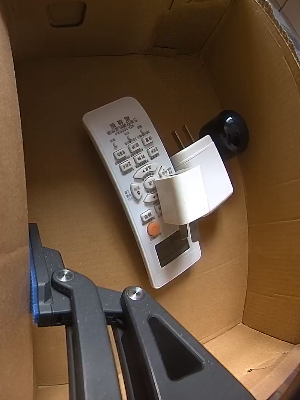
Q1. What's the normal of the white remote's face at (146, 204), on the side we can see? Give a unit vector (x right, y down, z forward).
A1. [0.45, 0.00, -0.89]

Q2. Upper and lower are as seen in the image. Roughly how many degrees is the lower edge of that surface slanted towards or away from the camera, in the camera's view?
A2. 1 degree away from the camera

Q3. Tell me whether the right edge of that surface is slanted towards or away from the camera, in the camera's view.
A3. away from the camera

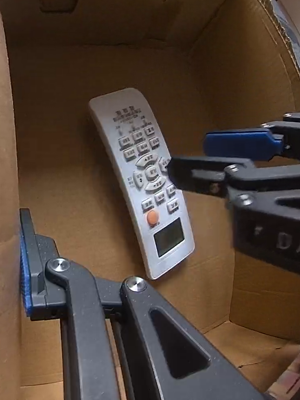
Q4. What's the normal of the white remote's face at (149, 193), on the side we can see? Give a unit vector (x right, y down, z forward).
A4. [0.56, 0.03, -0.83]

